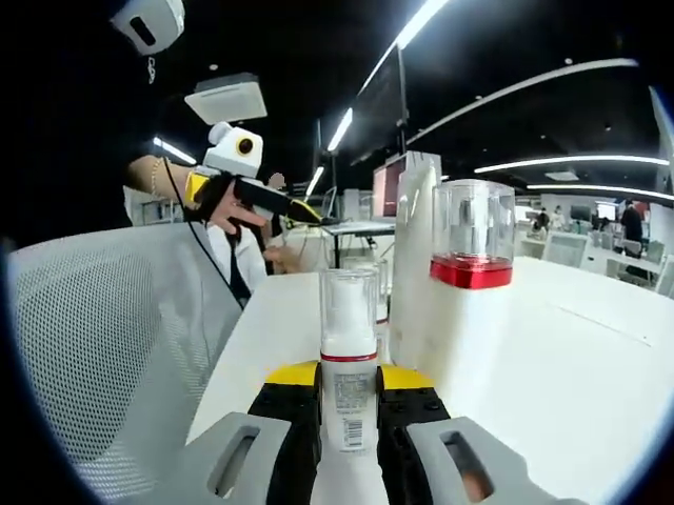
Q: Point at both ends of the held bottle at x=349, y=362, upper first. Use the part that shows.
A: x=347, y=268 and x=351, y=453
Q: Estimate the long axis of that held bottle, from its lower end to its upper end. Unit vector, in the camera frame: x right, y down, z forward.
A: (-0.02, -1.00, 0.00)
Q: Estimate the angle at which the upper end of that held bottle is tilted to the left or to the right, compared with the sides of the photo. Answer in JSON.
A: {"direction": "left", "degrees": 1}
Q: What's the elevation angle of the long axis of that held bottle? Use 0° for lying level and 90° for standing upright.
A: 82 degrees.
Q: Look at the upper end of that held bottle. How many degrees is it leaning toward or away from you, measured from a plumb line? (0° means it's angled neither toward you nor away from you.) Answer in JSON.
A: {"direction": "away", "degrees": 8}
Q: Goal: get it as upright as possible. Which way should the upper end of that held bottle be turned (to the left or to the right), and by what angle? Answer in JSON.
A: {"turn": "none", "degrees": 0}
